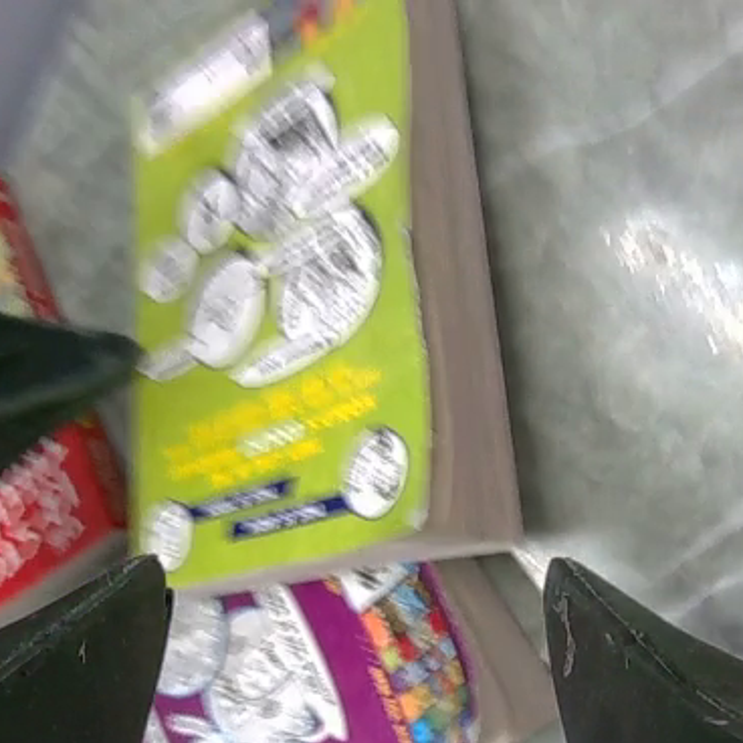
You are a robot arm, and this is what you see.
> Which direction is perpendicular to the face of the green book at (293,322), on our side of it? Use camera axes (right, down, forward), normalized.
x=-0.63, y=-0.24, z=-0.74
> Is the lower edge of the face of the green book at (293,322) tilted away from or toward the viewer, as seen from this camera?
Toward.
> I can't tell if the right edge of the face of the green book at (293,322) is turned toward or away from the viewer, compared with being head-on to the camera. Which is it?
Toward.
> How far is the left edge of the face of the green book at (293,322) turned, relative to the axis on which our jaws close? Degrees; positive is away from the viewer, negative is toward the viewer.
38
